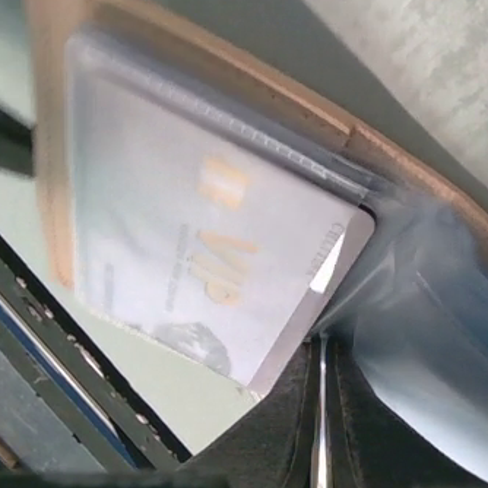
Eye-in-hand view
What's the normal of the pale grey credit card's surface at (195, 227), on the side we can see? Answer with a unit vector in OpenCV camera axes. (-0.47, 0.65, -0.60)
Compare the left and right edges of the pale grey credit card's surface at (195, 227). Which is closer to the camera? right
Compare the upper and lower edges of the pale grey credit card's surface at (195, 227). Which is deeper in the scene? lower
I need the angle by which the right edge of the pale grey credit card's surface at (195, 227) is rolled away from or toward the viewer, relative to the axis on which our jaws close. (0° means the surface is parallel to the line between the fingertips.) toward by 23 degrees
